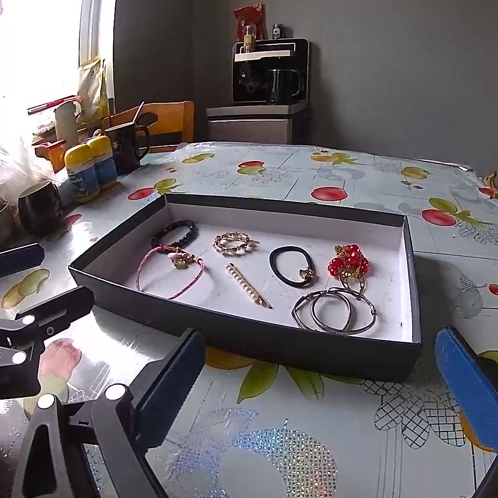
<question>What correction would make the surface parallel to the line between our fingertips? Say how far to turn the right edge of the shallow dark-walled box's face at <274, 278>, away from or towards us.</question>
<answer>Turn it towards us by 2°</answer>
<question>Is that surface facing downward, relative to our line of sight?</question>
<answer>No</answer>
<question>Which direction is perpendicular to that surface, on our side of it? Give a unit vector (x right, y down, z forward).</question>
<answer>x=-0.10, y=-0.84, z=-0.54</answer>
